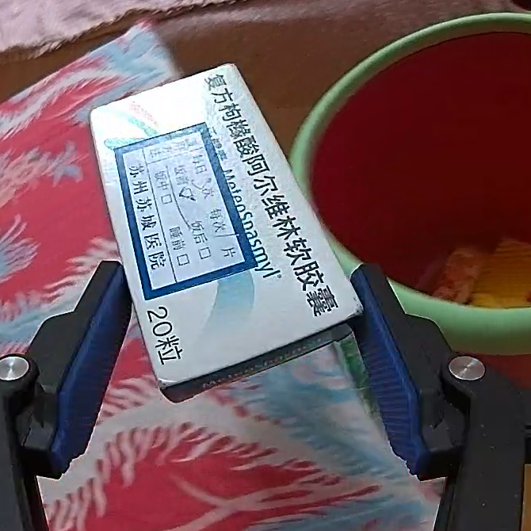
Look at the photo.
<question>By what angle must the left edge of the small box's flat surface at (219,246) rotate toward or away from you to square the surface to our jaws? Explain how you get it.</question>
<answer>Normal (right, down, forward): x=-0.06, y=-0.43, z=-0.90
Line between the fingertips: x=1.00, y=0.00, z=0.05
Result: Turn it toward me by 6 degrees.</answer>
